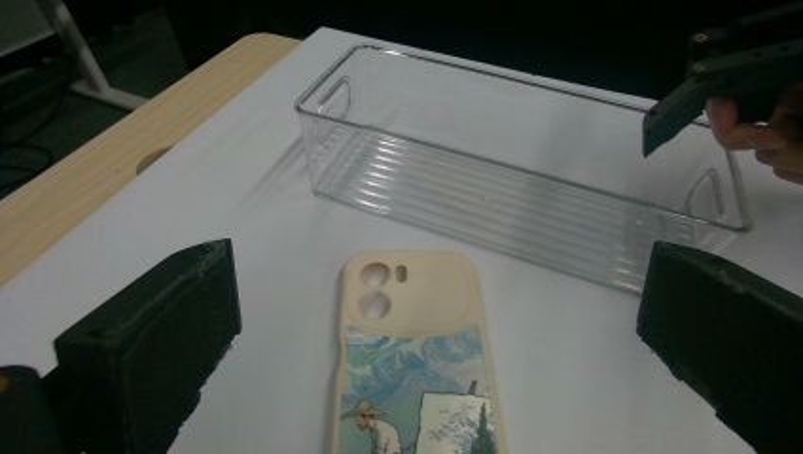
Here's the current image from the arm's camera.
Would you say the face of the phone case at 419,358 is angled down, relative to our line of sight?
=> no
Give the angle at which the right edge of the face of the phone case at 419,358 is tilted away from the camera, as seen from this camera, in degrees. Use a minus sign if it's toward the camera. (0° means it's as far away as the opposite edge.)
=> 5
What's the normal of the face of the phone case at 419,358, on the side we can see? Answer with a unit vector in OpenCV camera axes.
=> x=0.05, y=-0.66, z=-0.75
